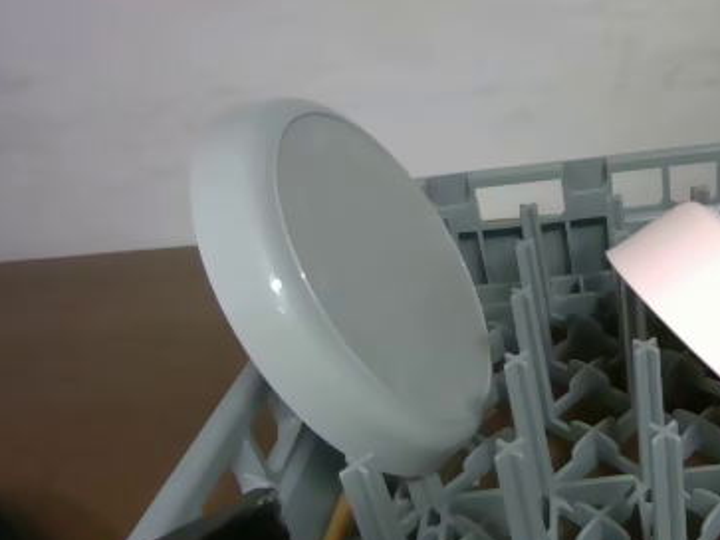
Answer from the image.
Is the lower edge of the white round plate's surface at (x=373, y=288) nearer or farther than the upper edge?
Nearer.
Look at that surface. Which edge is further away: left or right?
Right.
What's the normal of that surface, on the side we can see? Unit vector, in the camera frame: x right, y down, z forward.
[0.79, -0.37, -0.49]
